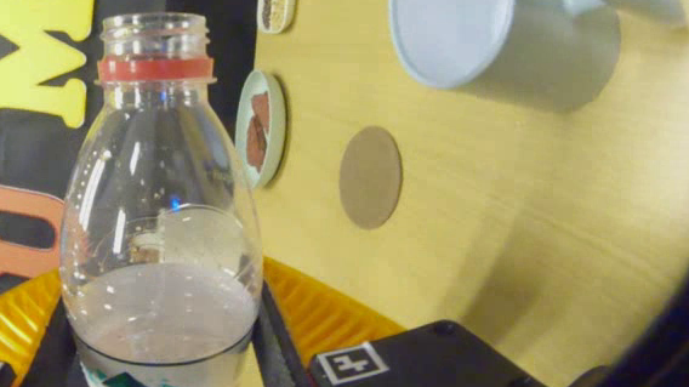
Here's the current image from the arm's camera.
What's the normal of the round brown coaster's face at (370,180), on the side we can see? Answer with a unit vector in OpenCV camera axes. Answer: [-0.88, -0.01, -0.47]
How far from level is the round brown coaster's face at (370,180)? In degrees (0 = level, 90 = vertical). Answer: 1 degree
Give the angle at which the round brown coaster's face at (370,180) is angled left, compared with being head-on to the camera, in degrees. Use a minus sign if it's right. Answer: 58
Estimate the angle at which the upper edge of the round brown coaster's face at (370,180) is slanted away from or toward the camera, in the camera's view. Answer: Away from the camera by 2 degrees
